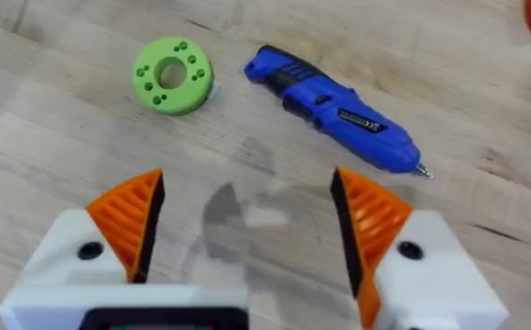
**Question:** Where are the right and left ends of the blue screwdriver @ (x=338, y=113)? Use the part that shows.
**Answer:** (x=431, y=179) and (x=254, y=53)

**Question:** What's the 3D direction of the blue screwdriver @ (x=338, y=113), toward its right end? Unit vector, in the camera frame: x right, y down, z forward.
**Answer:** x=0.79, y=0.61, z=-0.08

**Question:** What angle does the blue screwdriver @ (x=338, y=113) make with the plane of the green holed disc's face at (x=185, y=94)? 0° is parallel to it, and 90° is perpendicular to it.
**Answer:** 2°

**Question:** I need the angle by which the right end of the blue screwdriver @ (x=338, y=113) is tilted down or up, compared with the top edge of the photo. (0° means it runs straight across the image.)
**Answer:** down by 36°

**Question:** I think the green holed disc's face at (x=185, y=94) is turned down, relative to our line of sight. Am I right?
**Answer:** no

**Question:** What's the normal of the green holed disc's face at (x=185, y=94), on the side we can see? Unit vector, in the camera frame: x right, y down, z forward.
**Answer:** x=0.01, y=-0.09, z=-1.00

